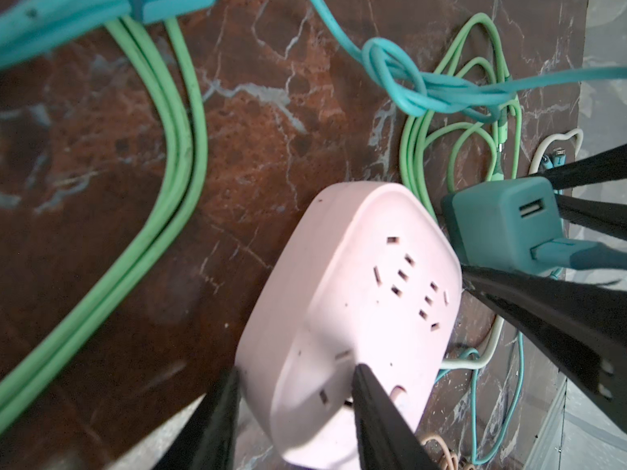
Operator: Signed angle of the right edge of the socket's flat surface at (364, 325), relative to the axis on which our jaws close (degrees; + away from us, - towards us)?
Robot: 34
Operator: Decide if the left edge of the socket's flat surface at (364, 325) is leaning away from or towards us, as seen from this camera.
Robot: Towards us
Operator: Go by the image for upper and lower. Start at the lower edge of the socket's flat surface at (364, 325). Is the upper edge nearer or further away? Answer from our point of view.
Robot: Nearer
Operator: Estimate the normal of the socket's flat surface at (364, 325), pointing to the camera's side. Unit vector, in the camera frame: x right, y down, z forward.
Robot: x=0.62, y=0.14, z=-0.77
